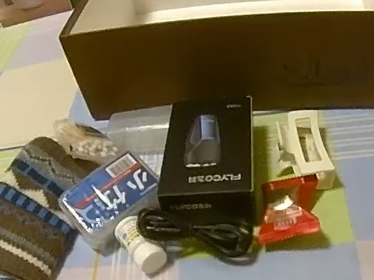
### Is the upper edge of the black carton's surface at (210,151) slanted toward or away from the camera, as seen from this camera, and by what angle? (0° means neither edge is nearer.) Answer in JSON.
{"direction": "away", "degrees": 46}

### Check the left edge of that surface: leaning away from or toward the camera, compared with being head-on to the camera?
Away

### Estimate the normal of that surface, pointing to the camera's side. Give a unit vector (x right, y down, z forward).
(-0.19, -0.73, -0.66)

